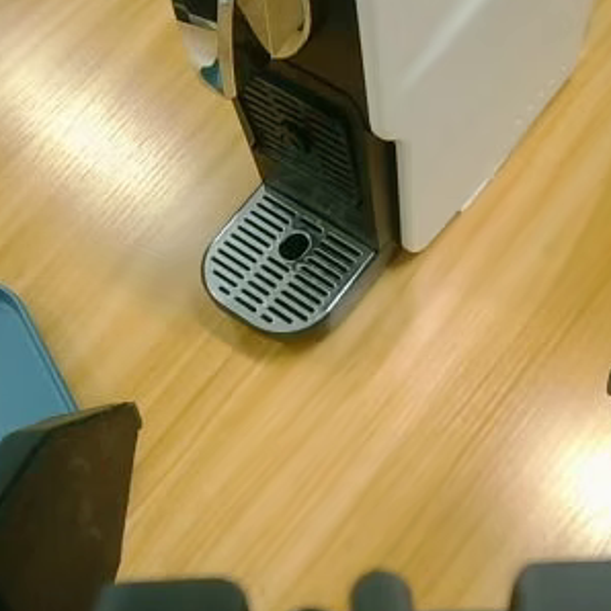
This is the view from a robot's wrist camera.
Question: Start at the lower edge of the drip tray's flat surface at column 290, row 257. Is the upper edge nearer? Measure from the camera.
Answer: no

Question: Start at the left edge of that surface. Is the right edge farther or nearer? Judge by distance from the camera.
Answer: nearer

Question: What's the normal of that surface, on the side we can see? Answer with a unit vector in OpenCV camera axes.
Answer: [-0.18, -0.48, -0.86]

